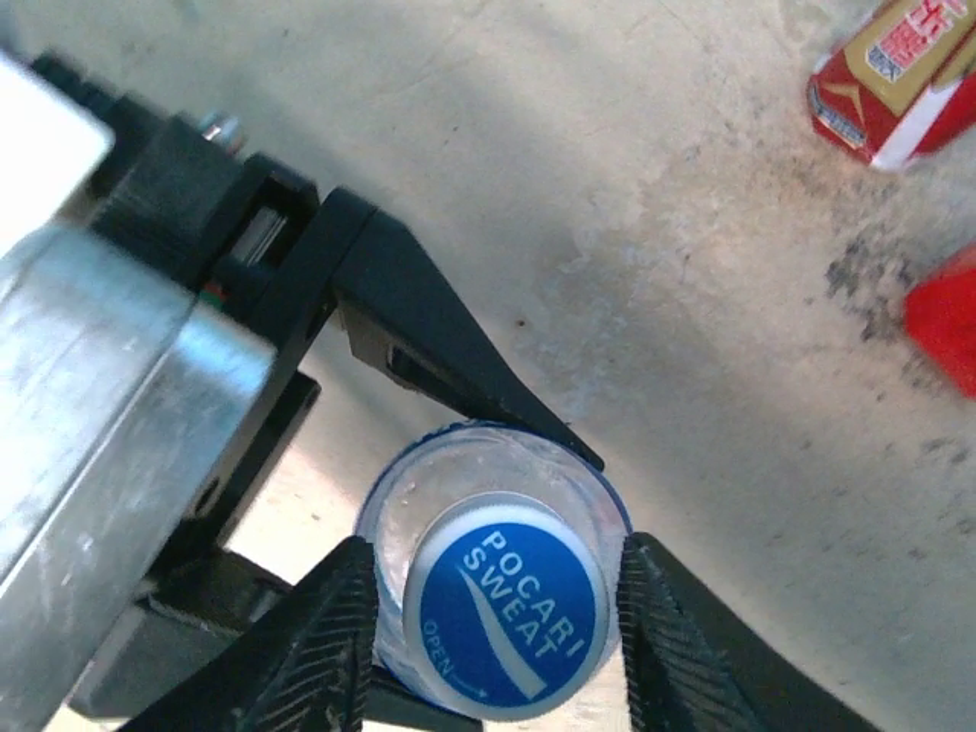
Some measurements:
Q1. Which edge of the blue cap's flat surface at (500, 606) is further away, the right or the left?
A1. the right edge

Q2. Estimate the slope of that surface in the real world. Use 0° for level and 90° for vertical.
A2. 7°

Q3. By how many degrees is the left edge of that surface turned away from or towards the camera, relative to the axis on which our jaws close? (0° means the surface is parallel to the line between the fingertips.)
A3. 8° towards the camera

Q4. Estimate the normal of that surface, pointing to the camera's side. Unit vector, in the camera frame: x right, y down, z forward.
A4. [0.12, -0.11, -0.99]

